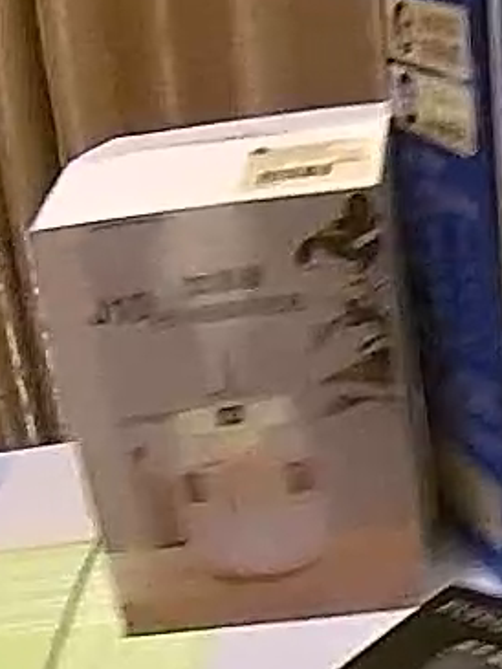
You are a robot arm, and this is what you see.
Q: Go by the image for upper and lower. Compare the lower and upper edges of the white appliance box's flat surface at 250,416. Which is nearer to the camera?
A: upper
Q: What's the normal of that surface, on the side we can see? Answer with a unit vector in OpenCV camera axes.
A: (-0.13, 0.37, -0.92)
